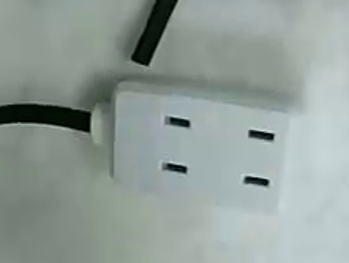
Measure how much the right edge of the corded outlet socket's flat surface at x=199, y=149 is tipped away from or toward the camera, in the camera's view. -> toward the camera by 17 degrees
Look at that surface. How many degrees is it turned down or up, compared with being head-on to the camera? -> down by 11 degrees
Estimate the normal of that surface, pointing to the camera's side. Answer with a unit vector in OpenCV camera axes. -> x=-0.32, y=0.16, z=-0.93
